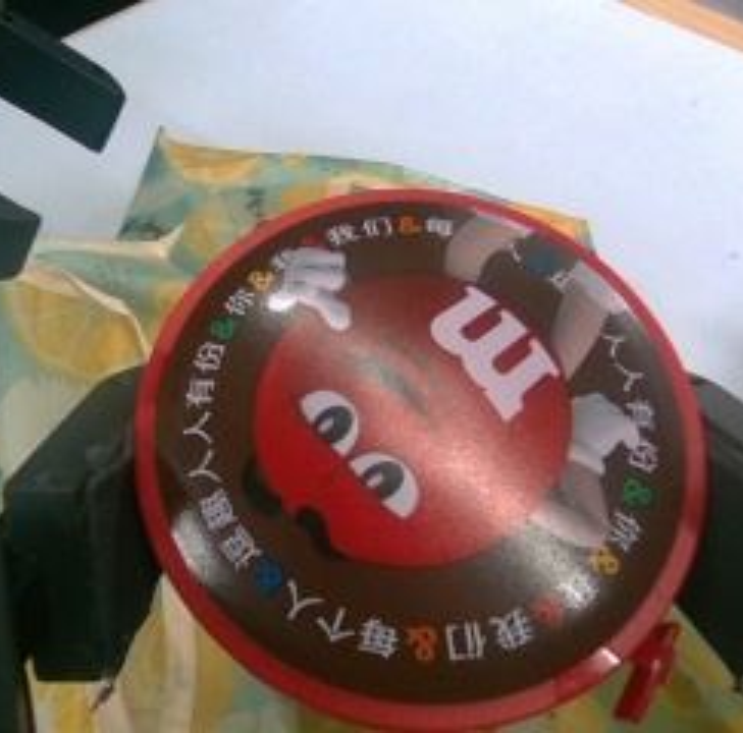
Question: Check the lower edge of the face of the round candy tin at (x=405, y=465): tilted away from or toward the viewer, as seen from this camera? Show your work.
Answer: Normal (right, down, forward): (0.06, -0.39, -0.92)
Result: Toward the viewer.

